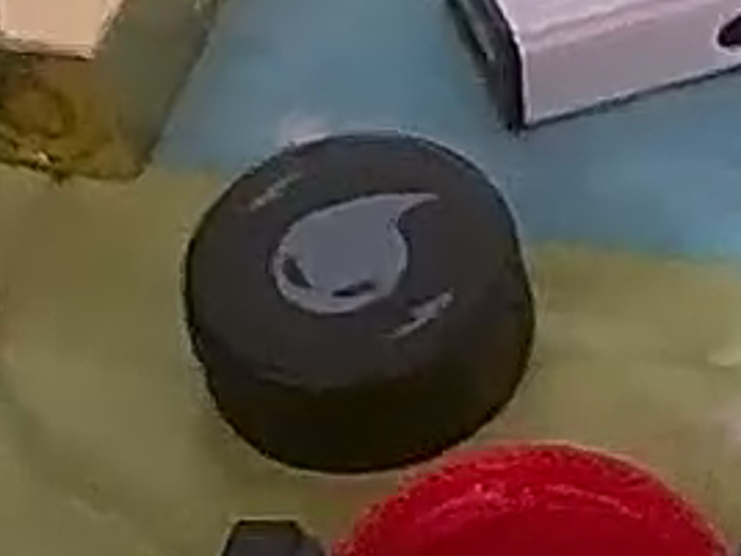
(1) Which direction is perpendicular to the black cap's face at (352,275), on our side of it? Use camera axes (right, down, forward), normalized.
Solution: (-0.17, -0.58, -0.80)
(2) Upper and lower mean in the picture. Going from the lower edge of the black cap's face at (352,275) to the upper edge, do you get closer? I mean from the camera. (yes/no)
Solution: no
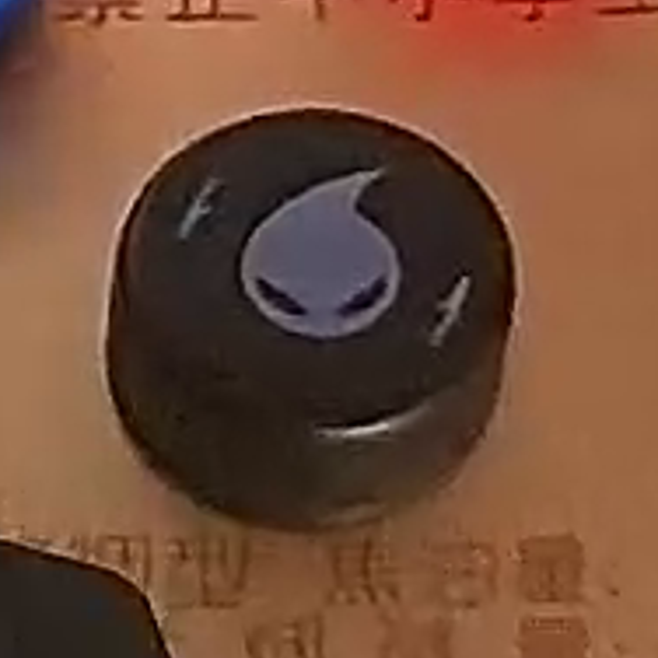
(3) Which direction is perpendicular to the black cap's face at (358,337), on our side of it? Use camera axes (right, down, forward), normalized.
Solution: (0.03, -0.52, -0.85)
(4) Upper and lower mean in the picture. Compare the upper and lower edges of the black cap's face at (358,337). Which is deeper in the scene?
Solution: the upper edge
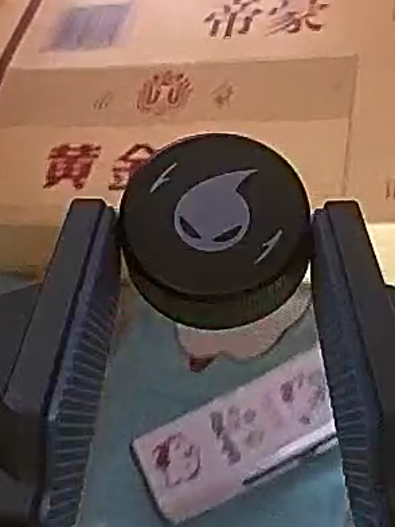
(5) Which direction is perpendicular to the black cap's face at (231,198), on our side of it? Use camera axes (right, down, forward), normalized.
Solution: (-0.21, -0.32, -0.93)
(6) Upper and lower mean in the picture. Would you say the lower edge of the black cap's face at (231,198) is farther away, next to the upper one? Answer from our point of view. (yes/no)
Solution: no
